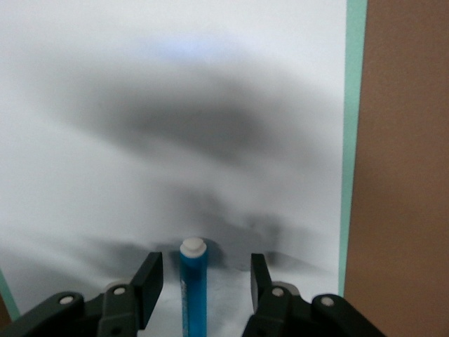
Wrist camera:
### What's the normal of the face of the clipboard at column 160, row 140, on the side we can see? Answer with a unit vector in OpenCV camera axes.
[0.02, 0.31, -0.95]

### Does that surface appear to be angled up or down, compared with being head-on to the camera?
down

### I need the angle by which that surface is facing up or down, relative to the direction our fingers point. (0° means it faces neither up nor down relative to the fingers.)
down by 11°

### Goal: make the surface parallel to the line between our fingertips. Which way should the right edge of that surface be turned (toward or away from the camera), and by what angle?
turn it toward the camera by 1°

